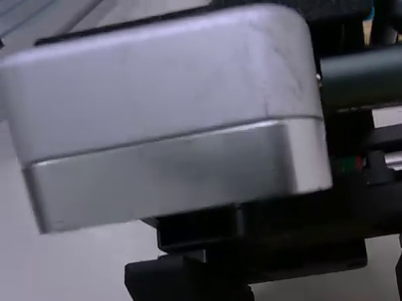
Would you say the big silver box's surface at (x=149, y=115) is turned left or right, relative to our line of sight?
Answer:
Left.
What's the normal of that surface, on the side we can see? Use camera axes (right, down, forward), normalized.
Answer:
x=-0.31, y=-0.02, z=-0.95
